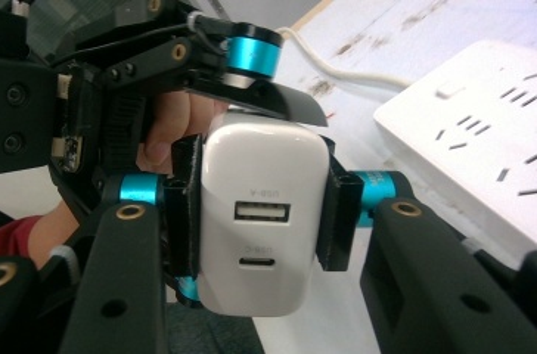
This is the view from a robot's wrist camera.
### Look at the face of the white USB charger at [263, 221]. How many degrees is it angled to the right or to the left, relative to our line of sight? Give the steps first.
Normal (right, down, forward): (0.10, 0.24, -0.97)
Result: 5 degrees right

